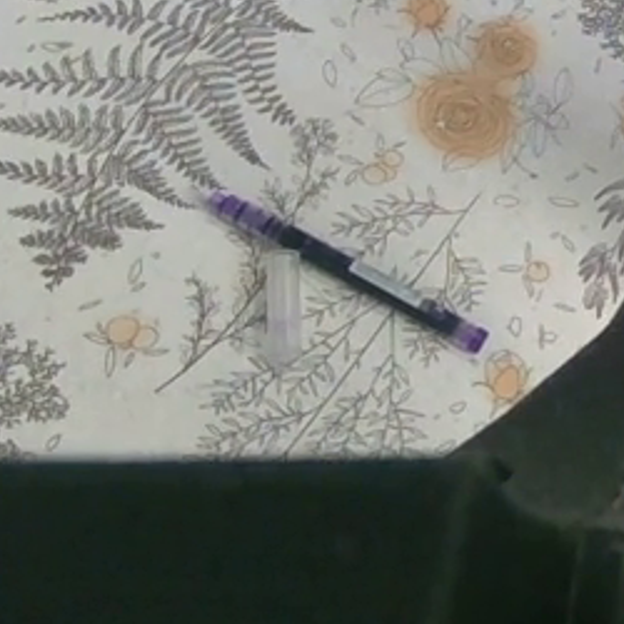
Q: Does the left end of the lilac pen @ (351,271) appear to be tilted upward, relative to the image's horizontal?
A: yes
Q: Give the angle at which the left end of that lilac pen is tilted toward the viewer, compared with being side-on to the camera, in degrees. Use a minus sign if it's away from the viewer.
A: -7
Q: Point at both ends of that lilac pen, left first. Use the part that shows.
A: (209,195) and (484,343)
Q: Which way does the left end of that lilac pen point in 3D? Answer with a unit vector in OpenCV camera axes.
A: (-0.85, -0.50, 0.13)
